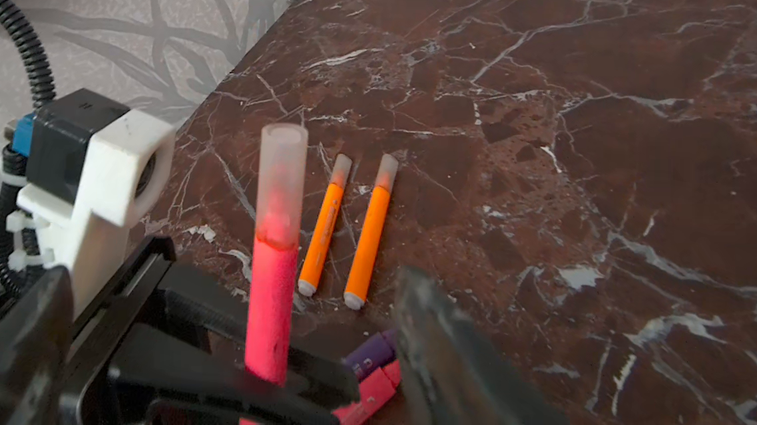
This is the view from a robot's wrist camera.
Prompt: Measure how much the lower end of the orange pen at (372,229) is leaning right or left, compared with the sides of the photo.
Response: Left by 14 degrees.

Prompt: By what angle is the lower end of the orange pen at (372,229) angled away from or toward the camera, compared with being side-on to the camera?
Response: Toward by 32 degrees.

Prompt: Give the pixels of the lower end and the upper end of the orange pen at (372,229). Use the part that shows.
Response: (352,308) and (391,155)

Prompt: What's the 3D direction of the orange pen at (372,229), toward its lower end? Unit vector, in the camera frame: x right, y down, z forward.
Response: [-0.26, 0.80, -0.54]

